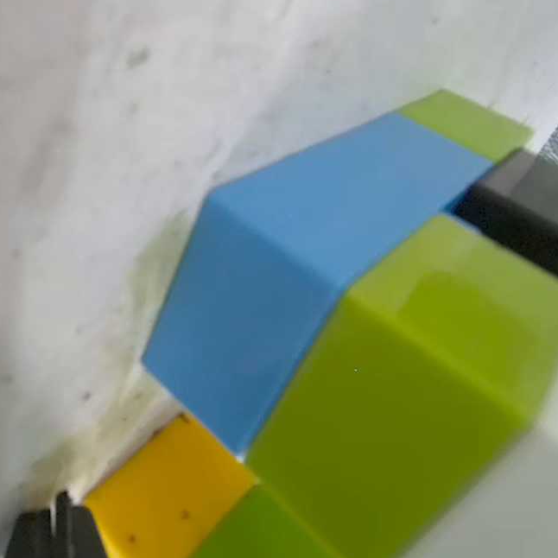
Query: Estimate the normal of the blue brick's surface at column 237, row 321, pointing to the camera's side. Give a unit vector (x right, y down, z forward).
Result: x=-0.46, y=0.30, z=-0.84
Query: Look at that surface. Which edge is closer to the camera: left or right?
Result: the right edge
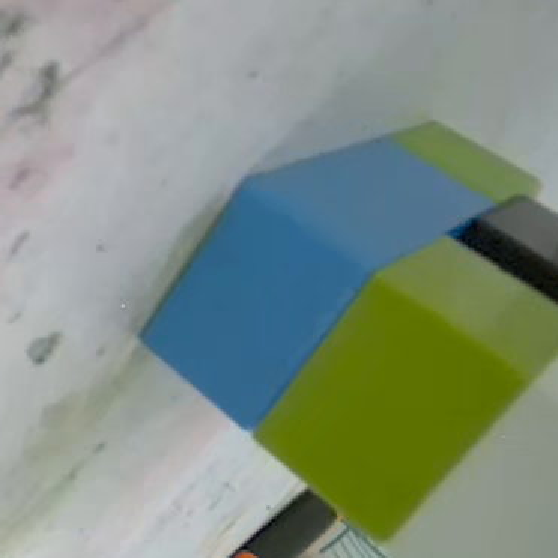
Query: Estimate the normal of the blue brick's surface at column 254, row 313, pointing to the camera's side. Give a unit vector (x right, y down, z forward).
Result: x=-0.43, y=0.20, z=-0.88
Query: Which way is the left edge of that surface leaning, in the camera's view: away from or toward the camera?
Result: away from the camera
